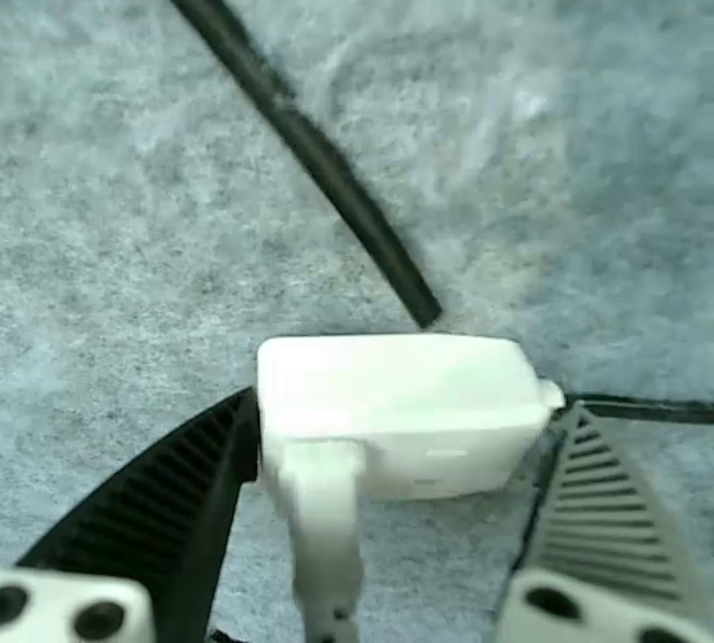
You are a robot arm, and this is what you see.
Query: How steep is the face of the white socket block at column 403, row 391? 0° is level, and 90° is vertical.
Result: 72°
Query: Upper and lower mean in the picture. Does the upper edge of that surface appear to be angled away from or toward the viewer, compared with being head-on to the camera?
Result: away from the viewer
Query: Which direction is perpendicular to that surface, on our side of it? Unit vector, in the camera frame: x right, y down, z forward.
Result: x=-0.01, y=-0.47, z=-0.88
